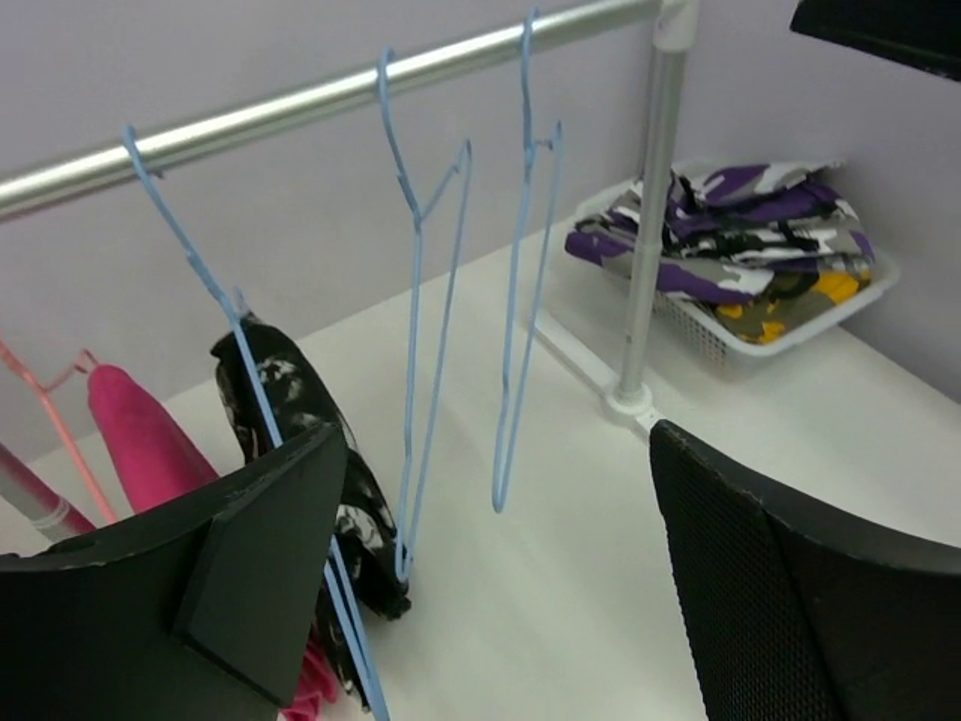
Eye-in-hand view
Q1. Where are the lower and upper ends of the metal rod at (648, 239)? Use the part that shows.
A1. (627, 405) and (672, 51)

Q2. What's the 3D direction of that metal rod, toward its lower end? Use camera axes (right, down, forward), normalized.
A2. [0.12, 0.64, 0.76]

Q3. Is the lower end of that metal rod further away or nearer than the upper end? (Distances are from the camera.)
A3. further away

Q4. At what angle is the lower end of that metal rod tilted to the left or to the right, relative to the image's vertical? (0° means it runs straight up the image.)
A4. to the left by 7 degrees

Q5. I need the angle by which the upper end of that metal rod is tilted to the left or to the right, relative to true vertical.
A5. to the left by 2 degrees

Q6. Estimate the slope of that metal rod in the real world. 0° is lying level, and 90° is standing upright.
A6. 87 degrees

